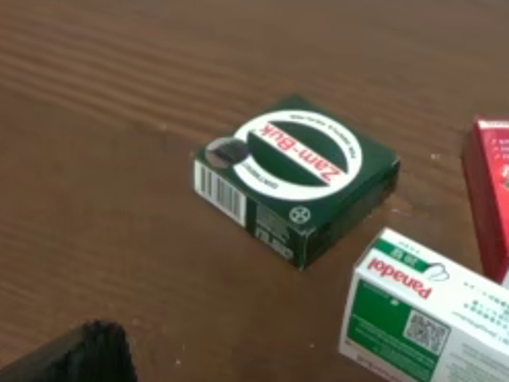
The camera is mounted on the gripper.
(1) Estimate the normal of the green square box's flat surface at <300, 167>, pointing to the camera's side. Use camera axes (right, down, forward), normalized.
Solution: x=0.07, y=-0.67, z=-0.74
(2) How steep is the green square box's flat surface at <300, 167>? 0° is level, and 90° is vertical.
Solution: 4°
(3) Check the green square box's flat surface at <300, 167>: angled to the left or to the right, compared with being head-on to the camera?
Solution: right
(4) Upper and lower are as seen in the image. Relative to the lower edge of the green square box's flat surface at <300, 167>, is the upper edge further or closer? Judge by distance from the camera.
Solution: further
